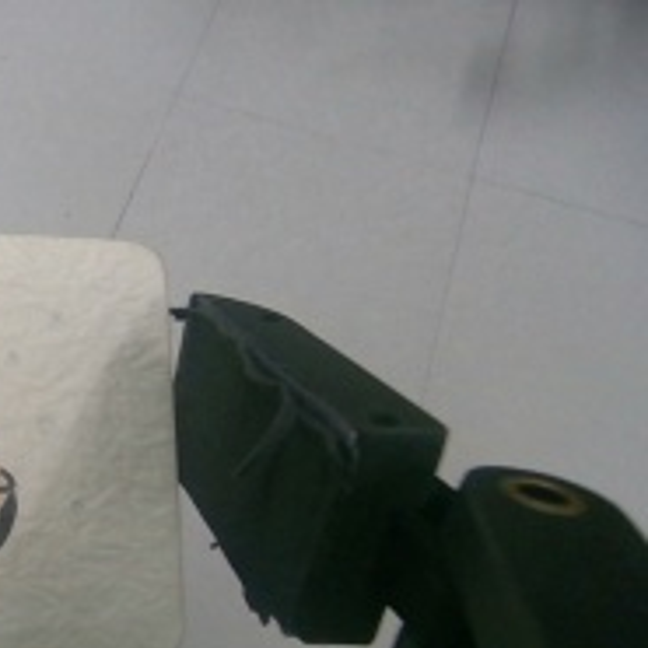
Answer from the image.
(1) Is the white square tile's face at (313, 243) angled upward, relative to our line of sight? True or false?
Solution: True
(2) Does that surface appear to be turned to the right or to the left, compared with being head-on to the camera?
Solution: Right
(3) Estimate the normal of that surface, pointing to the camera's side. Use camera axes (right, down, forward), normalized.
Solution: [0.38, -0.54, -0.75]
